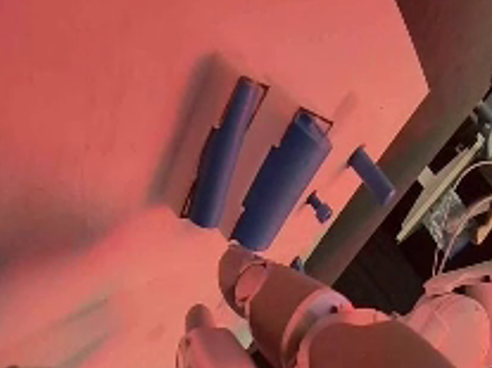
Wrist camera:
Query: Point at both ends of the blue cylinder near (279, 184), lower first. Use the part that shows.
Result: (244, 246) and (317, 123)
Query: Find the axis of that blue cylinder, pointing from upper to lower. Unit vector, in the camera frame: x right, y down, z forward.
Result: [-0.49, 0.77, 0.40]
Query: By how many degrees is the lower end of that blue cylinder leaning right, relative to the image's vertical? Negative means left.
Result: -31
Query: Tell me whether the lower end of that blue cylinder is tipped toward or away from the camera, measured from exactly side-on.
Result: away
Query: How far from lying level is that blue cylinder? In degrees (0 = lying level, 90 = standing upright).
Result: 0 degrees
